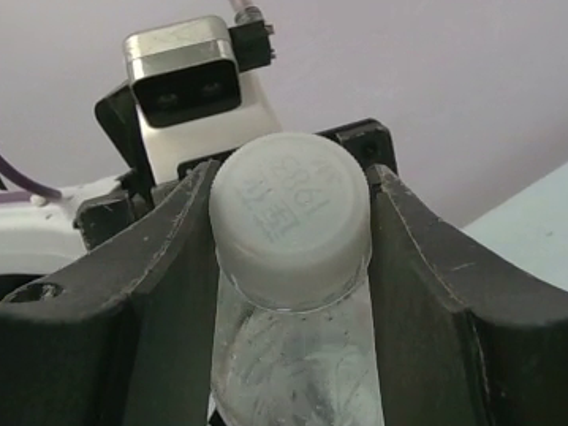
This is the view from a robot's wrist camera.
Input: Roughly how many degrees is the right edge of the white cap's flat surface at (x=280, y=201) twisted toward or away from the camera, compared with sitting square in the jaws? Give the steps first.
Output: Normal (right, down, forward): x=-0.10, y=-0.34, z=-0.94
Line between the fingertips: x=1.00, y=0.00, z=-0.03
Result: Toward by 4°.
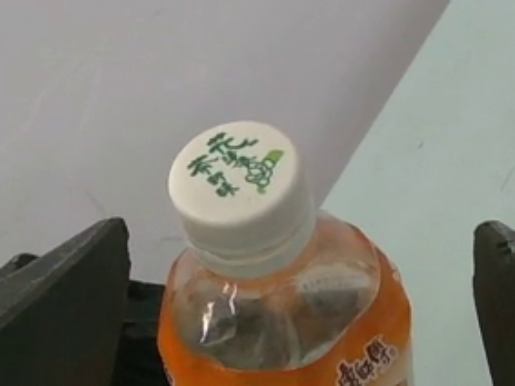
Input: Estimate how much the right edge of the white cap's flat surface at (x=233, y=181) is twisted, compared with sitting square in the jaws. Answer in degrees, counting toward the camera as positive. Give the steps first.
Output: Normal (right, down, forward): x=-0.25, y=-0.47, z=-0.85
Line between the fingertips: x=1.00, y=0.00, z=-0.07
Result: 11
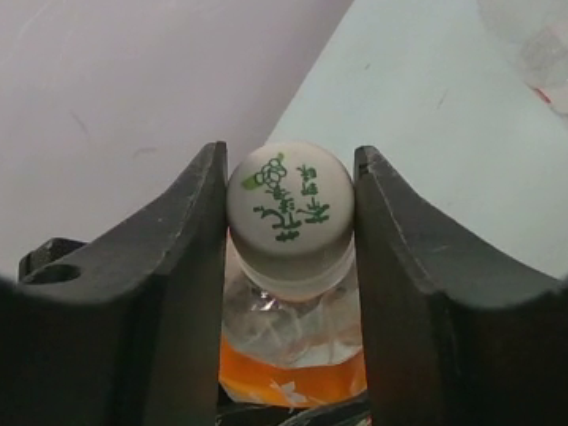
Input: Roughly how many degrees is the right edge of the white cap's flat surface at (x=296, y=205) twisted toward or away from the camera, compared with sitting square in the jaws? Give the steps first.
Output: Normal (right, down, forward): x=-0.03, y=-0.07, z=-1.00
Line between the fingertips: x=1.00, y=0.00, z=-0.03
Result: 0°.
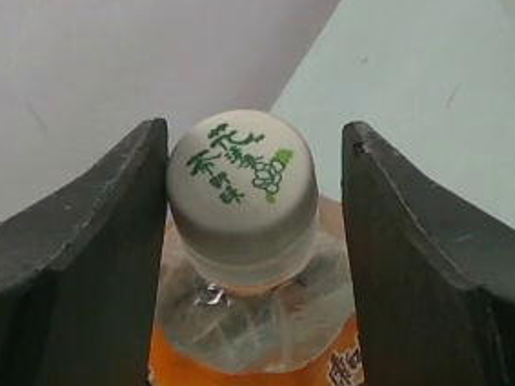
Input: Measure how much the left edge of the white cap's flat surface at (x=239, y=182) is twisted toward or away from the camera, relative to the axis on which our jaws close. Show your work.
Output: Normal (right, down, forward): x=-0.03, y=-0.44, z=-0.90
Line between the fingertips: x=1.00, y=0.00, z=-0.01
Result: Away by 1°.
